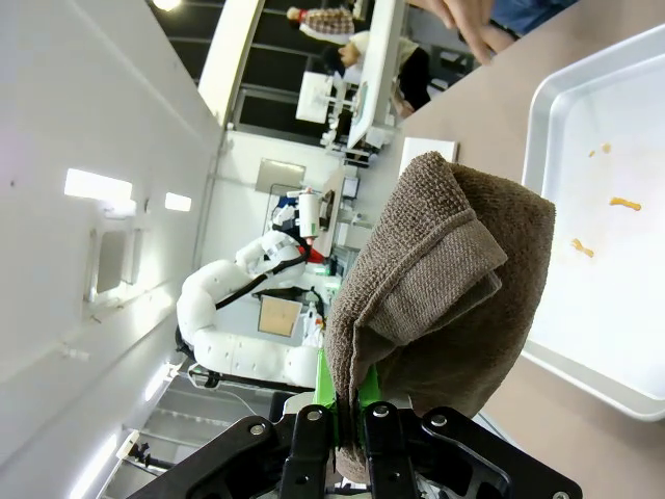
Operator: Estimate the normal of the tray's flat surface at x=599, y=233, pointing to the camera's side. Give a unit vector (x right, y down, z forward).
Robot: (-0.97, -0.18, -0.15)
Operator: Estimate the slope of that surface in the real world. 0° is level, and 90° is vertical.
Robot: 2 degrees
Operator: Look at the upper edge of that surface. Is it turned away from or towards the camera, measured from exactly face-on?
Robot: away from the camera
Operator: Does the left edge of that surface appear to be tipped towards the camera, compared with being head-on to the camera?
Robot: no
